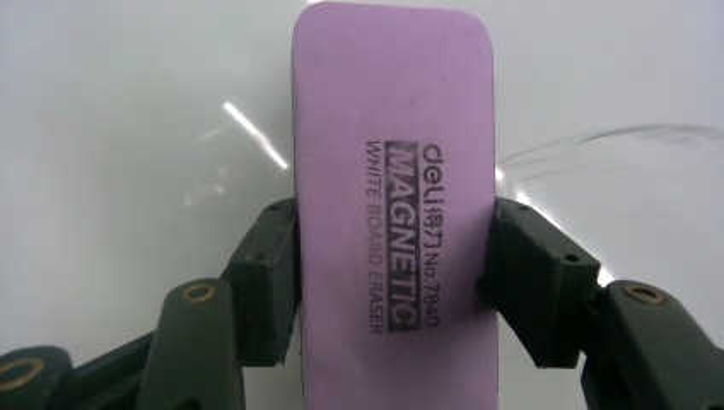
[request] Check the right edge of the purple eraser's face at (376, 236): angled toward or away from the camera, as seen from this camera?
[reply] away from the camera
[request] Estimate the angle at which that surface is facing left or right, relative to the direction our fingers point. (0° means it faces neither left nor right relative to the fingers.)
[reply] right by 7°
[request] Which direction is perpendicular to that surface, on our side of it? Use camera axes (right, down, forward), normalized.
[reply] x=0.13, y=0.06, z=-0.99
